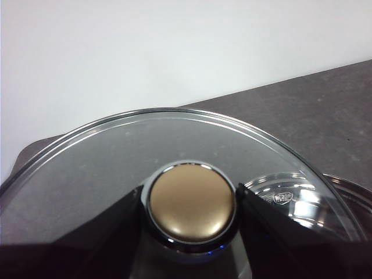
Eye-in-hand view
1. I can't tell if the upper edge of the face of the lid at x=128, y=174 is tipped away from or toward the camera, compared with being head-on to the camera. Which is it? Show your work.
Normal (right, down, forward): [0.00, -0.60, -0.80]
Result: Away from the camera
